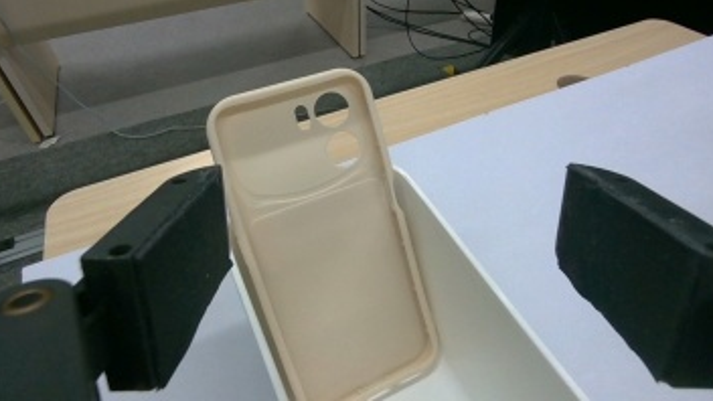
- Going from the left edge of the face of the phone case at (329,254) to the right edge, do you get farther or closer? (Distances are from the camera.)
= Farther
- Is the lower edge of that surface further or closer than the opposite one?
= Further
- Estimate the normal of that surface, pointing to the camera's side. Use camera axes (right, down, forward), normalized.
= [0.31, 0.10, -0.94]
